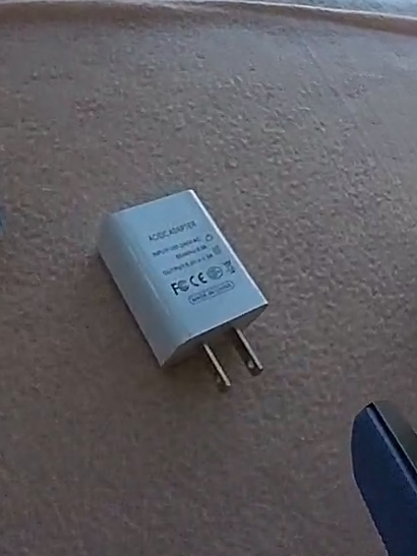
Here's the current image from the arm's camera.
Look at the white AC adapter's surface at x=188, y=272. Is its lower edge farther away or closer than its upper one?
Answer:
closer
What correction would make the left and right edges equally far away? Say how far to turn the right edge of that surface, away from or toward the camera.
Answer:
turn it toward the camera by 20 deg
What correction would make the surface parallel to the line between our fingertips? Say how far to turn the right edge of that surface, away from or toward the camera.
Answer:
turn it toward the camera by 15 deg
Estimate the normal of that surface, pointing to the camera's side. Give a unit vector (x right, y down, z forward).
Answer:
[0.33, -0.47, -0.82]
